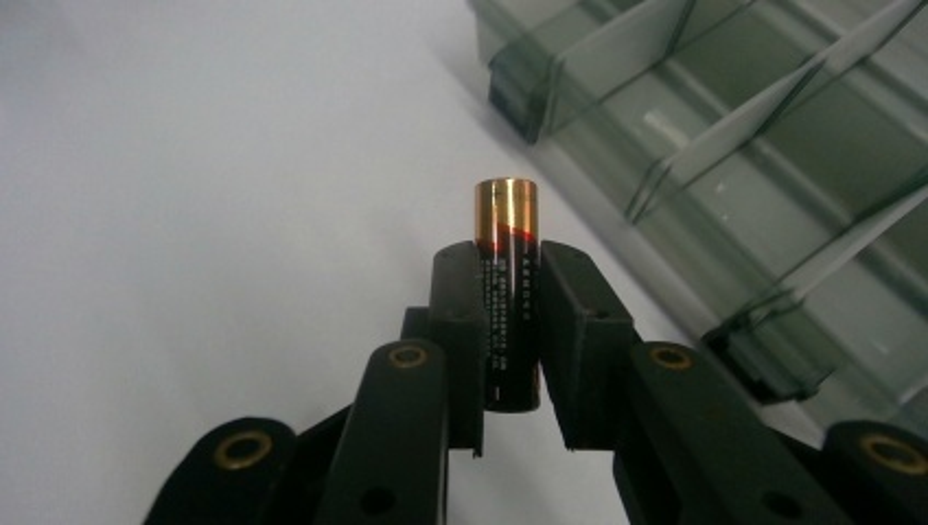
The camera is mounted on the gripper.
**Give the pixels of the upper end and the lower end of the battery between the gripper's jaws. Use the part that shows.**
x=504, y=178 and x=515, y=412

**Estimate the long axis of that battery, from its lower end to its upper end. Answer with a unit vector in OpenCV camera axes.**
x=-0.04, y=-0.99, z=0.11

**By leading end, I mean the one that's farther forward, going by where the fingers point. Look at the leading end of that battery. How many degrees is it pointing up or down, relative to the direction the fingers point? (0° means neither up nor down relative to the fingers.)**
Up by 66°.

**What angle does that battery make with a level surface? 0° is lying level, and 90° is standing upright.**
13°.

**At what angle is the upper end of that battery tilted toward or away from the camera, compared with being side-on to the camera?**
Away by 2°.

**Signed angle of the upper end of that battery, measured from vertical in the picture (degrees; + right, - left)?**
-3

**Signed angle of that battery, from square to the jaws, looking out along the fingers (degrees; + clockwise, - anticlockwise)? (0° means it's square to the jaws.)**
-3

